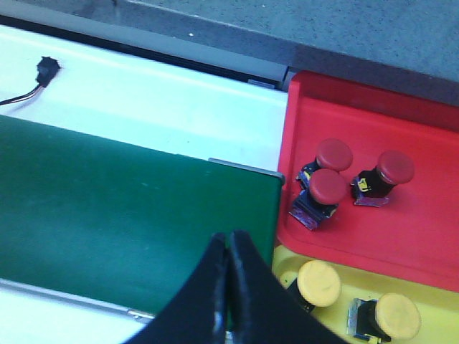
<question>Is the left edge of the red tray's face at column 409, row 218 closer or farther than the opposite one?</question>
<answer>Closer.</answer>
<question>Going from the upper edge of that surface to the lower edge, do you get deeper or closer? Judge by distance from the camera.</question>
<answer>Closer.</answer>
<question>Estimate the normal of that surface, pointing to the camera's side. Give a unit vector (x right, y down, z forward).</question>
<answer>[0.12, -0.46, -0.88]</answer>
